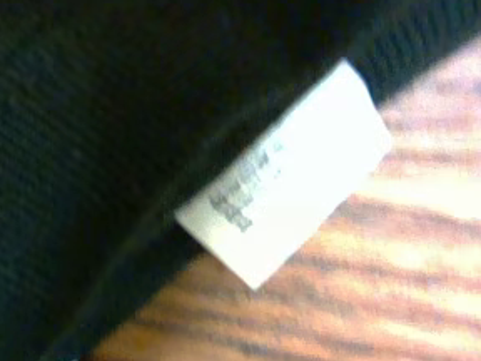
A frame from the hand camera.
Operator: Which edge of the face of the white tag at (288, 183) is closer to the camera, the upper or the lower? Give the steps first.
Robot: Normal (right, down, forward): x=0.32, y=0.27, z=-0.91
Result: Upper.
